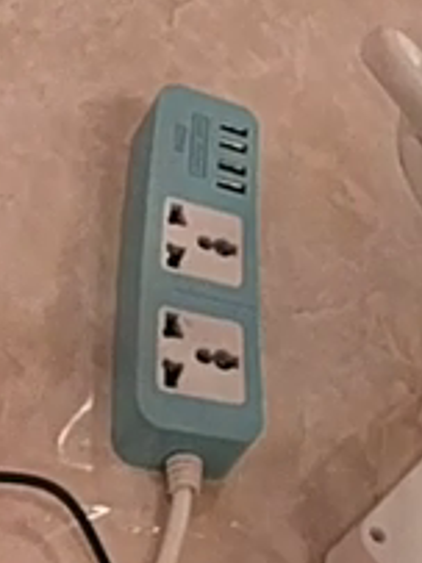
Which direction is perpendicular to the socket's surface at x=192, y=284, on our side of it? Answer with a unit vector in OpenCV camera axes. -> (0.36, -0.53, -0.76)
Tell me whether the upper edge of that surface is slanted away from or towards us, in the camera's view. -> away
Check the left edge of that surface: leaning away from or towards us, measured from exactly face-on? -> towards
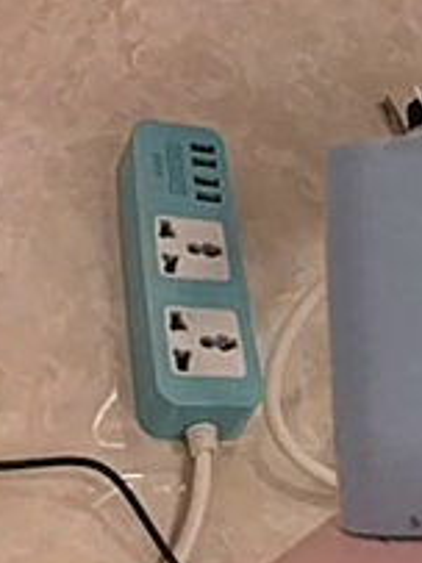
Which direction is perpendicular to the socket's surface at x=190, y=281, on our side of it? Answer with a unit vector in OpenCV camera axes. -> (0.28, -0.57, -0.77)
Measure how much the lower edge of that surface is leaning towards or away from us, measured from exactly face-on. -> towards by 36 degrees
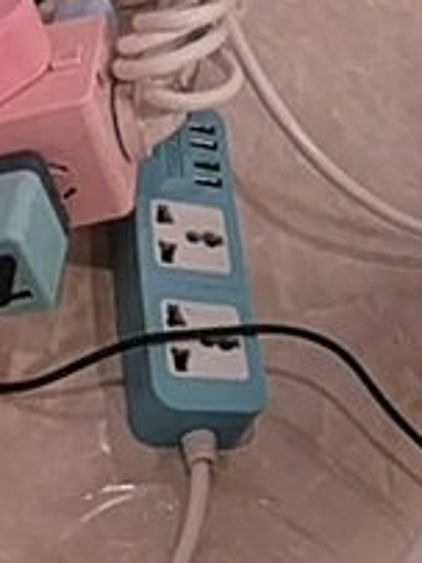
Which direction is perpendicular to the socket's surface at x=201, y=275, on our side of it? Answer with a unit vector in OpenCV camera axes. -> (0.34, -0.56, -0.76)
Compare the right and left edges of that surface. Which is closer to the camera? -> left
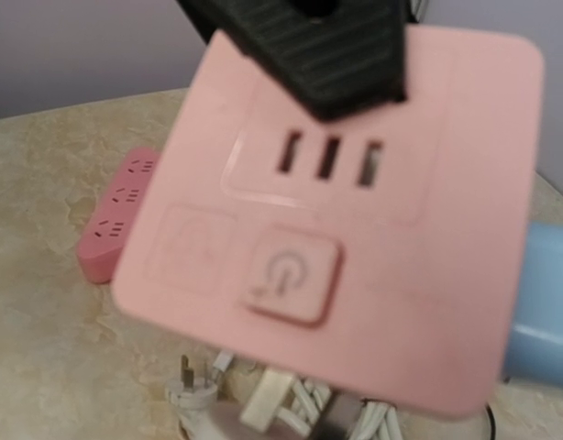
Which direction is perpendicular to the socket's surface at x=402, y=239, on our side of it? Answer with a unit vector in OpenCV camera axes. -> (-0.26, -0.31, -0.92)
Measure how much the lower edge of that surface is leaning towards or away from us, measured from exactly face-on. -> towards by 16 degrees
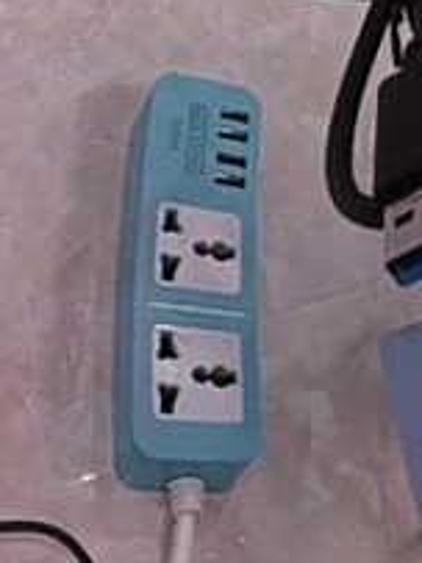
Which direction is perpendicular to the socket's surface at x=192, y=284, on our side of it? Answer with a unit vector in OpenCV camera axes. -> (0.29, -0.47, -0.83)
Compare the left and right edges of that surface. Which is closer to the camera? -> left
